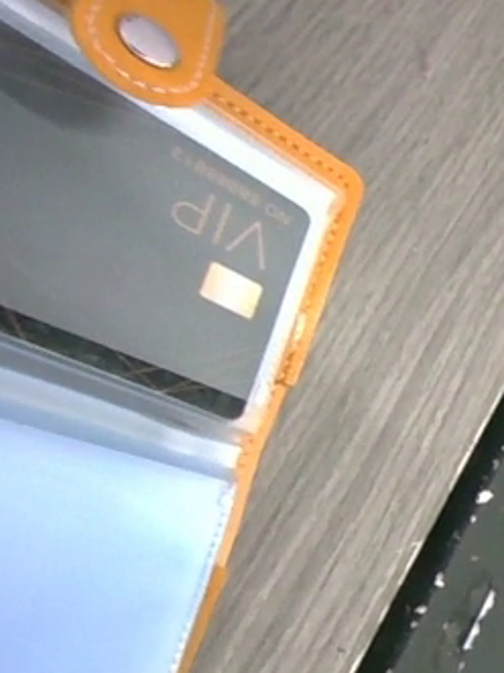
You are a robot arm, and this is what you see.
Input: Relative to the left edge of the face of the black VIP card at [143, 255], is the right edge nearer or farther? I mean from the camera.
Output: Farther
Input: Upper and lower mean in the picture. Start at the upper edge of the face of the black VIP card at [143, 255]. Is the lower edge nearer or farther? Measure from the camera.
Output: Nearer
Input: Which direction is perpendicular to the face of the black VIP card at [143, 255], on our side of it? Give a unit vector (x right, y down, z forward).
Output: [0.49, -0.14, -0.86]
